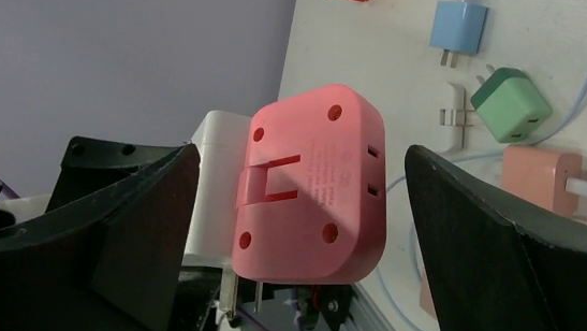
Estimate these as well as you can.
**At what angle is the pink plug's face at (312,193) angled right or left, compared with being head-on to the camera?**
41 degrees left

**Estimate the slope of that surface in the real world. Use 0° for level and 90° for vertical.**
26 degrees

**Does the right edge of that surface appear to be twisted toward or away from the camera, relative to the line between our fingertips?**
toward

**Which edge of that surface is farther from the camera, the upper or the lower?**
upper

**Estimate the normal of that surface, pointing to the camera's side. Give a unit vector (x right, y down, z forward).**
[-0.67, -0.27, -0.69]

